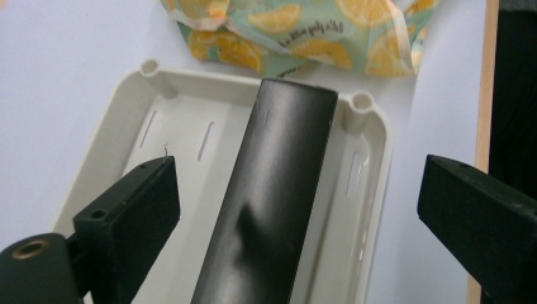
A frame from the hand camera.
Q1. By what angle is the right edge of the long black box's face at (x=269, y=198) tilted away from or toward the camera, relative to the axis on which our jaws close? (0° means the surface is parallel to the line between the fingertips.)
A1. 7 degrees toward

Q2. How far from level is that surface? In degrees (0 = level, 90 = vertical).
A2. 2 degrees

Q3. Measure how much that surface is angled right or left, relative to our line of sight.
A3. 6 degrees left

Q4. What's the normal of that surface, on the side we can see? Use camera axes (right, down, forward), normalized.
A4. (-0.11, -0.27, -0.96)

